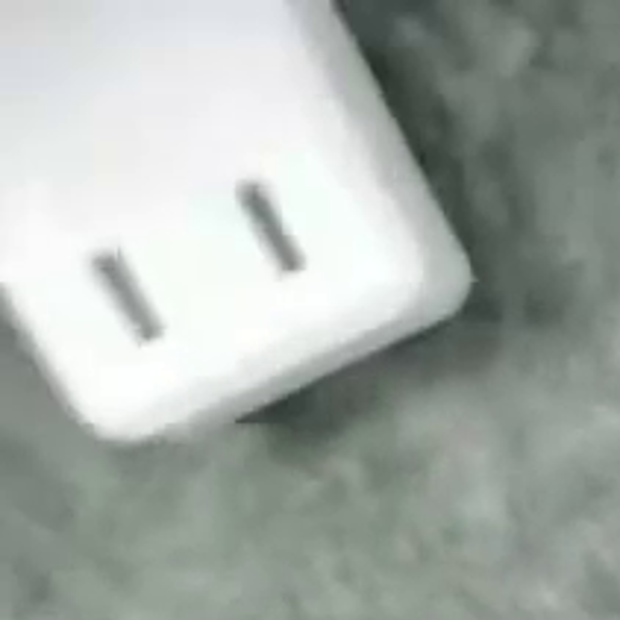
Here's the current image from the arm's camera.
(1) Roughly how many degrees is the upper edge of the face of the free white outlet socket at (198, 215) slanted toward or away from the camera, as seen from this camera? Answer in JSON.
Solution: {"direction": "away", "degrees": 4}
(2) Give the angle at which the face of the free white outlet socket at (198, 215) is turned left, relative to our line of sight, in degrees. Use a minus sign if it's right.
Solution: 15
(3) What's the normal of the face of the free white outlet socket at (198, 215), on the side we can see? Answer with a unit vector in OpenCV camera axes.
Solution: (-0.20, -0.02, -0.98)
